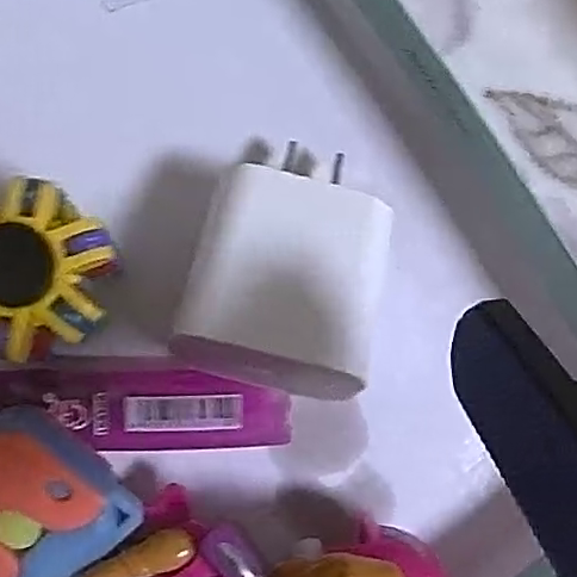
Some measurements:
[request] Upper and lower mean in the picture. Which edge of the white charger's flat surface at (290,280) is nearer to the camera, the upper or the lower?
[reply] lower
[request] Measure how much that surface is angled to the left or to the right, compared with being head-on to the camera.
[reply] 12 degrees right
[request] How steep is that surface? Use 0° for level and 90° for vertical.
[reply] 14 degrees
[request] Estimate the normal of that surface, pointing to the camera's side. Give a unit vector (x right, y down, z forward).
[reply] [0.19, -0.31, -0.93]
